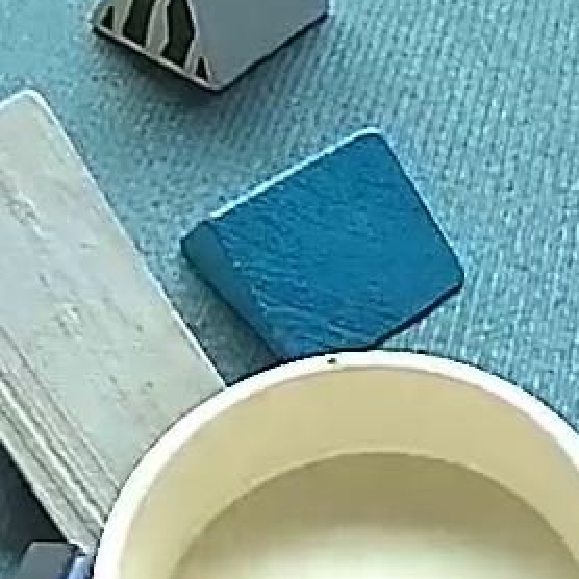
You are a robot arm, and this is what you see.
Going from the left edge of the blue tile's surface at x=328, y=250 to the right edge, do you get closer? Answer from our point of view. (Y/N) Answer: N
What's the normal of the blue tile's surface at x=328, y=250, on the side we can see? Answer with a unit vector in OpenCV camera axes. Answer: x=0.25, y=-0.09, z=-0.96
